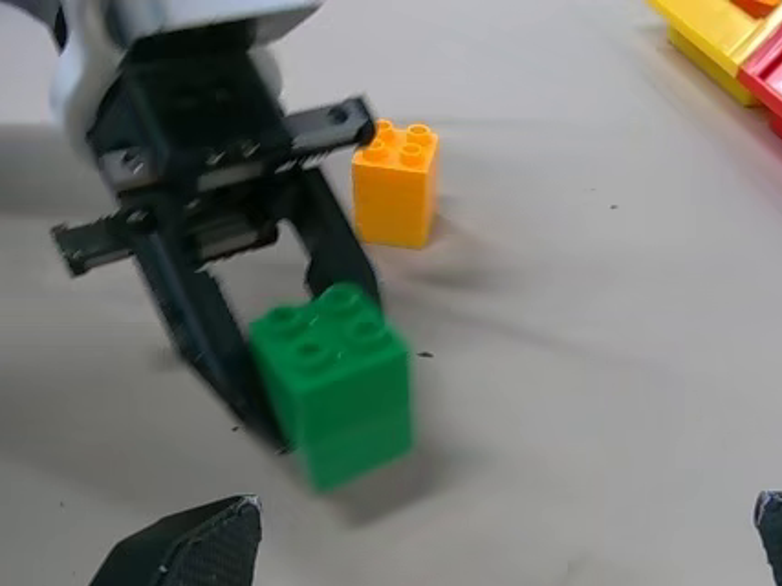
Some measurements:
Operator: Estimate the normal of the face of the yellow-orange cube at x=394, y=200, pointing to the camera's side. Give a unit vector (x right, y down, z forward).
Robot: (-0.14, 0.63, -0.76)
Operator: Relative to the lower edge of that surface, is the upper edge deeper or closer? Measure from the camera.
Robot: closer
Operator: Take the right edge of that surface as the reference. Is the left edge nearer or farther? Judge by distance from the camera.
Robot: farther
